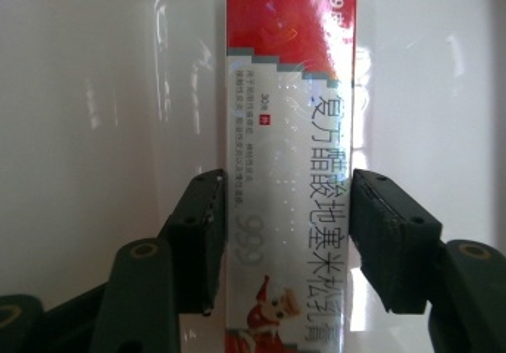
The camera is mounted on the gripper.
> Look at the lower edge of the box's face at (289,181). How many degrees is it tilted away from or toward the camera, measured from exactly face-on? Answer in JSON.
{"direction": "away", "degrees": 2}
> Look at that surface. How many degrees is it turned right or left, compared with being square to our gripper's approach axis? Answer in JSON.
{"direction": "left", "degrees": 4}
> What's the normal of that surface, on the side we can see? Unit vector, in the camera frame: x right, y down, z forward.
(-0.09, 0.03, -1.00)
